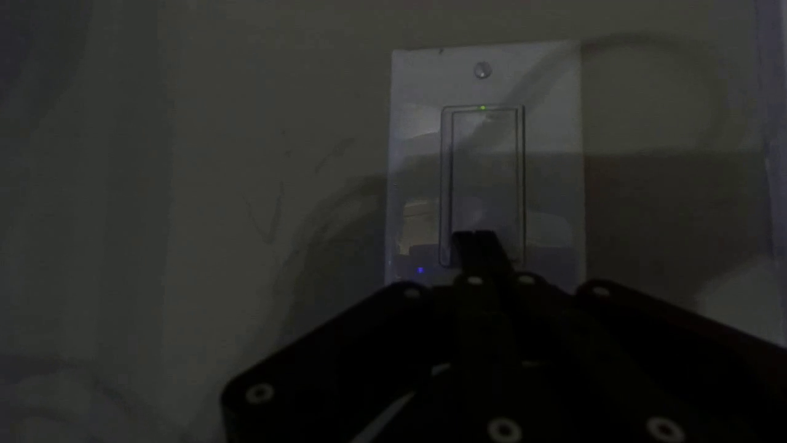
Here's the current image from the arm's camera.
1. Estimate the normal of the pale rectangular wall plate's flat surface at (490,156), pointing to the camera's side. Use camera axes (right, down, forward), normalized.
(-0.19, -0.14, -0.97)
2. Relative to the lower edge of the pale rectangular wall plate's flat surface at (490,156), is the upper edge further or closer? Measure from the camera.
Further.
